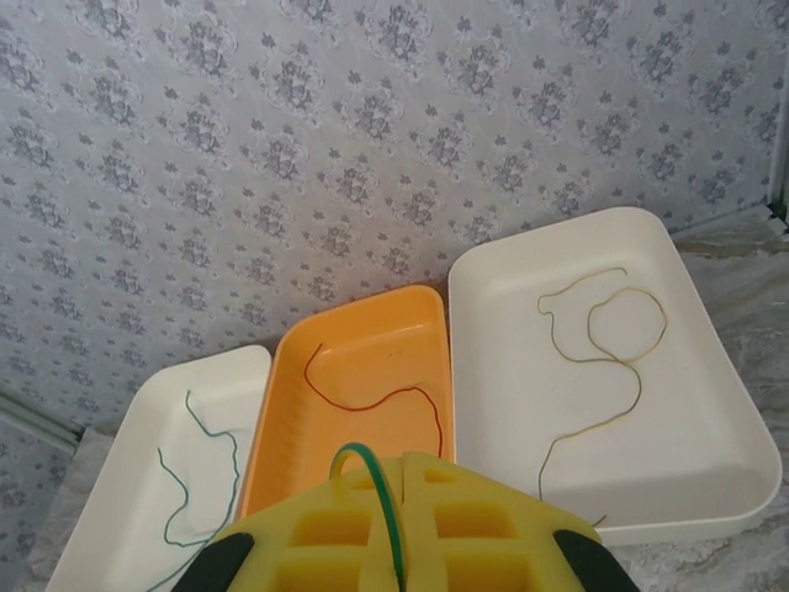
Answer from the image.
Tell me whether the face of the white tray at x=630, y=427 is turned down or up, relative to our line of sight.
up
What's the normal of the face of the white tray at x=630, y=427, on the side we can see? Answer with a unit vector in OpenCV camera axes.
(-0.41, -0.62, -0.67)
